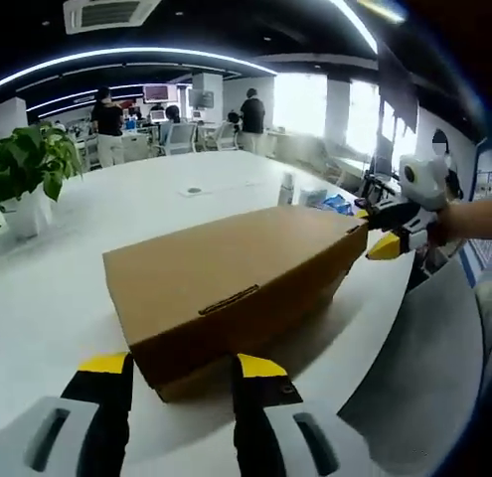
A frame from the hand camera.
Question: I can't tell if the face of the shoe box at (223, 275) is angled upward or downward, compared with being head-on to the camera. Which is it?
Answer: upward

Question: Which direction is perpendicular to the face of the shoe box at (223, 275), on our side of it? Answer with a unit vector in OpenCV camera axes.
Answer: x=-0.02, y=-0.94, z=-0.35

